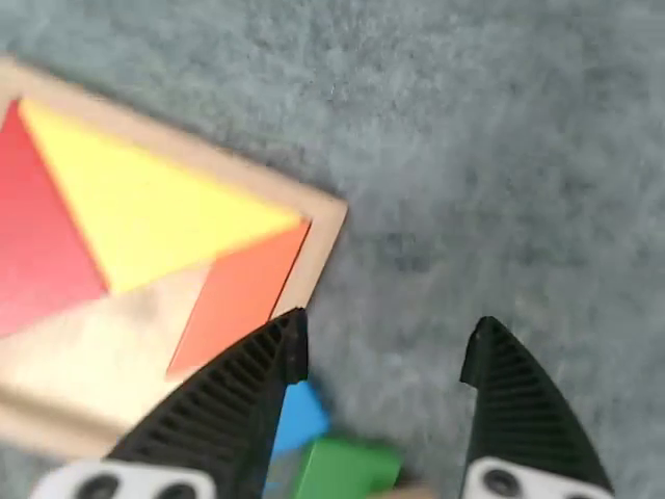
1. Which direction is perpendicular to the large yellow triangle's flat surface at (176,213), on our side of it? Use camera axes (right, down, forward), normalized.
(0.05, 0.16, -0.99)
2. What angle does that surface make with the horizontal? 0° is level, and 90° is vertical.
5°.
